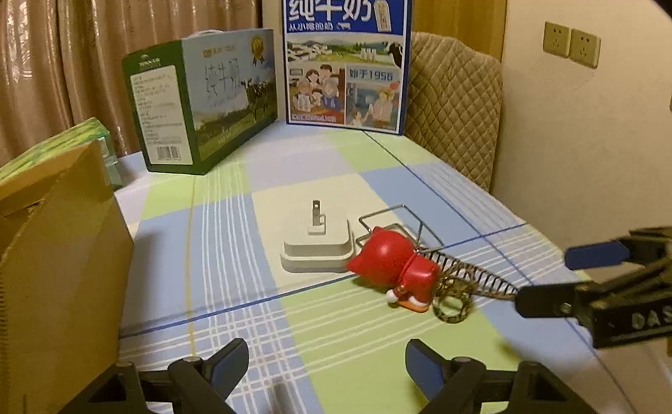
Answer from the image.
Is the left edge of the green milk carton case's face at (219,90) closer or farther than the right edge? Closer
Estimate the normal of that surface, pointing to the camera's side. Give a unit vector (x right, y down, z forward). (0.97, 0.15, -0.21)
